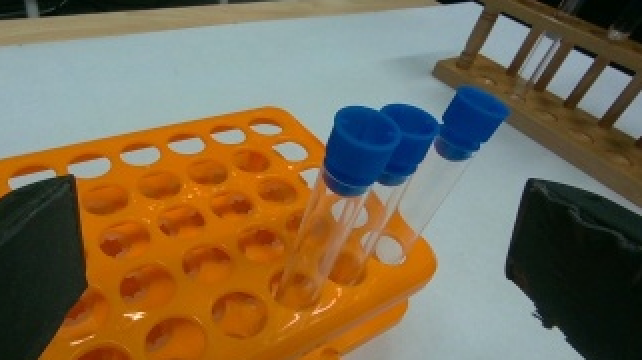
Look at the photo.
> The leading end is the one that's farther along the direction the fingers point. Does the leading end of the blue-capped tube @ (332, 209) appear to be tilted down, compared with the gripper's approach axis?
Yes.
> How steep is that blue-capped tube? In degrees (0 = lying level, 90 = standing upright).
88°.
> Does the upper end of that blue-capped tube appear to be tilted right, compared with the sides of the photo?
Yes.
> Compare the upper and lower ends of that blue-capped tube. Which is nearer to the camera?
Upper.
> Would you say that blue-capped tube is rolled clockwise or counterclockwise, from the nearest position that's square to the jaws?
Clockwise.
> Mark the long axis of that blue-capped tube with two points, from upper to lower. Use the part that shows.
(374, 110) and (290, 307)
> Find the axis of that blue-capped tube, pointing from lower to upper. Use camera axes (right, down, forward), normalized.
x=0.27, y=-0.73, z=-0.63
